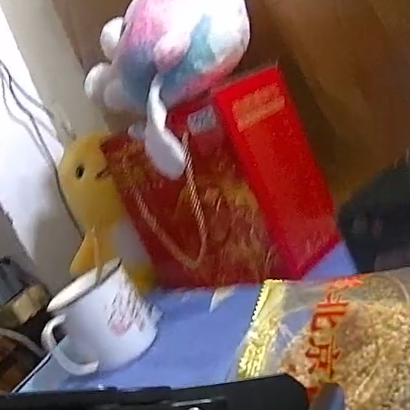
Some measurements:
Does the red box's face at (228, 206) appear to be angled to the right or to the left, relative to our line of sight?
Left

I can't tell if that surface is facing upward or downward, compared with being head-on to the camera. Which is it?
Down

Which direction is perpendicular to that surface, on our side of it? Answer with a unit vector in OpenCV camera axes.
x=-0.64, y=0.41, z=-0.66

